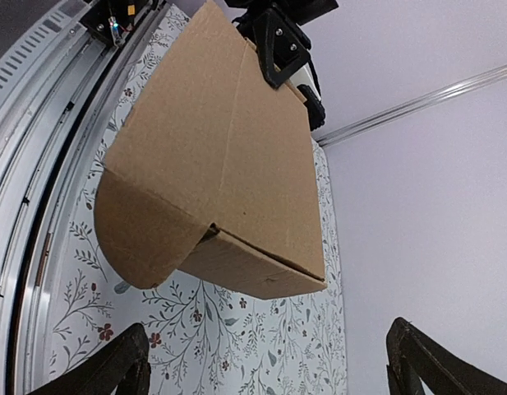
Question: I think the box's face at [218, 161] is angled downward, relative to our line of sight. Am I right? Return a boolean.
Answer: false

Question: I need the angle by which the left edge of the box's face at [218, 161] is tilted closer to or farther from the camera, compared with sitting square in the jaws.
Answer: closer to the camera by 52°

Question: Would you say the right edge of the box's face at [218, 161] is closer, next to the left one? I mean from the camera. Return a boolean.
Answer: false

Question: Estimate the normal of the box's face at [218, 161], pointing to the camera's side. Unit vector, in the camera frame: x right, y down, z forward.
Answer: x=0.75, y=-0.33, z=-0.57

